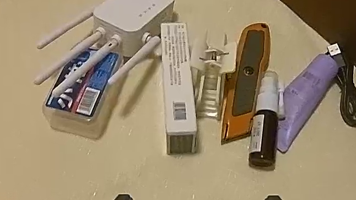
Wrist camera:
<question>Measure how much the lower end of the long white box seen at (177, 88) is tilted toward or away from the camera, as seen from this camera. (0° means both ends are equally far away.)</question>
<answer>34 degrees toward the camera</answer>
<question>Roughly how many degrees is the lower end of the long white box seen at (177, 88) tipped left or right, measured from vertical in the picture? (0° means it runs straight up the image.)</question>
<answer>4 degrees right</answer>
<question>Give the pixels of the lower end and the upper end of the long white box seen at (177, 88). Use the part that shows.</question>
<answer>(182, 154) and (173, 22)</answer>
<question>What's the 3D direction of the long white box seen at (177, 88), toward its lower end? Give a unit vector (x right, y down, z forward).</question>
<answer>[0.06, 0.85, -0.53]</answer>
